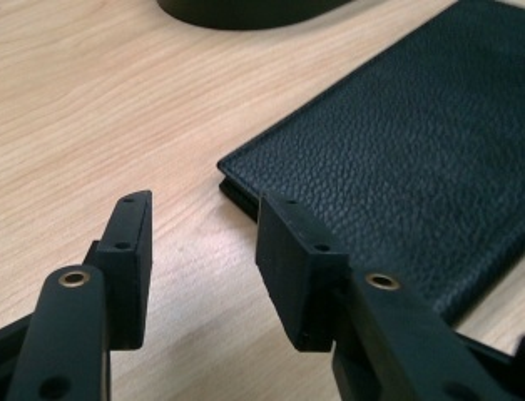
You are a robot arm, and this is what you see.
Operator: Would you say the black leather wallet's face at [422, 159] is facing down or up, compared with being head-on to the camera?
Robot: up
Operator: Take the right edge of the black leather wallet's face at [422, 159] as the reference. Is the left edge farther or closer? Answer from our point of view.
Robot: closer
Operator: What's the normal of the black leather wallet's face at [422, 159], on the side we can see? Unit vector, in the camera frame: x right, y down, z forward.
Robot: [0.08, -0.58, -0.81]
